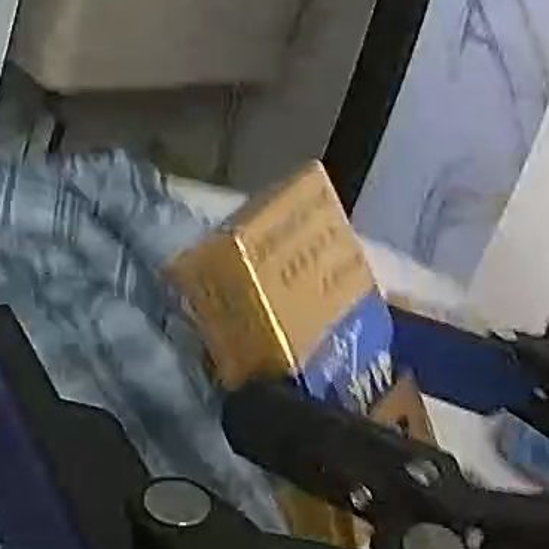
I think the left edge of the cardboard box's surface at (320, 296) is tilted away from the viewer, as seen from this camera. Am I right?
No.

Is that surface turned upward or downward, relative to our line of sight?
Upward.

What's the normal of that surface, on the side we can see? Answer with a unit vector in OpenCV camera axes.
(0.79, -0.28, -0.55)

